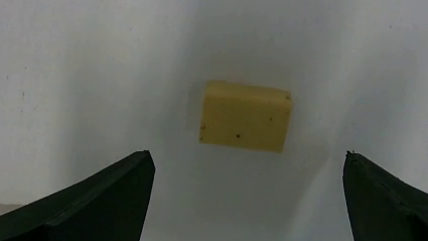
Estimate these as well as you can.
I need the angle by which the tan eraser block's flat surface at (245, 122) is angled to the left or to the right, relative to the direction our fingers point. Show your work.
Normal (right, down, forward): [-0.08, 0.39, -0.92]
Fingers: [0.07, -0.78, 0.62]
Result: 1 degree to the right

